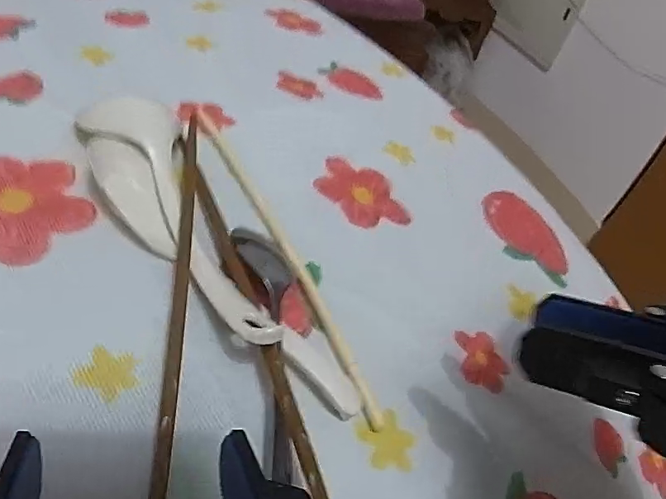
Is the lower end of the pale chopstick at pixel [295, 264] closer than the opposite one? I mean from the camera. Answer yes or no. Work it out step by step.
Ends: lower [381, 429]; upper [196, 107]
Axis, upper to lower (right, down, forward): x=0.48, y=0.75, z=-0.46
Result: yes
